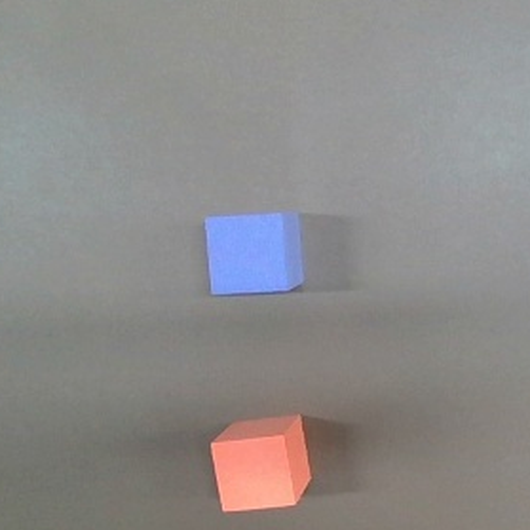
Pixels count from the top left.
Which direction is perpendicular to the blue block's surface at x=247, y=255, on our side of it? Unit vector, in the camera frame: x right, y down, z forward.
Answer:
[-0.27, 0.08, -0.96]
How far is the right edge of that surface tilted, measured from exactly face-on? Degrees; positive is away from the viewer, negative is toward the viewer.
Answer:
-17
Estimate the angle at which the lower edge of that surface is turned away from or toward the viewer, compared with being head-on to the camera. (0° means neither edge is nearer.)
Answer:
4 deg away from the viewer
